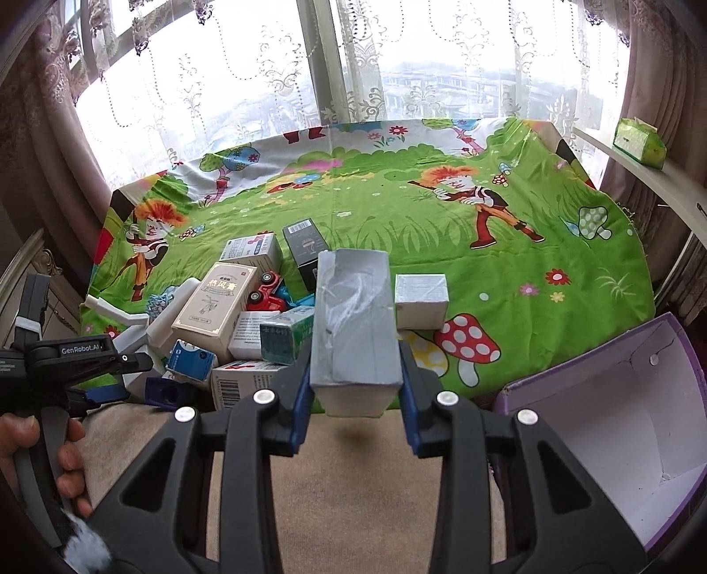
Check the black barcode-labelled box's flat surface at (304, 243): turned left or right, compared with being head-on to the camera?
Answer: Left.
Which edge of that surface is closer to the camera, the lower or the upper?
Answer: Lower.
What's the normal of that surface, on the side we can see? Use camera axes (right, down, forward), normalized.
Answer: (-0.17, -0.66, -0.73)
